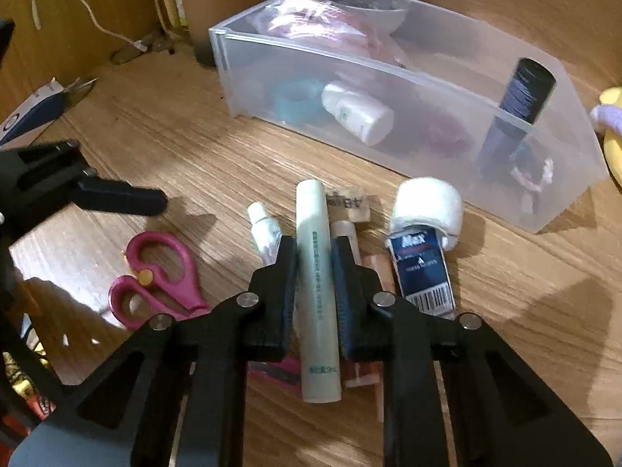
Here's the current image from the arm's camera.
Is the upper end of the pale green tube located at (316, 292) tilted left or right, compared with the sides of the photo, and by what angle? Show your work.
Ends: upper (309, 179); lower (323, 403)
Result: 4° left
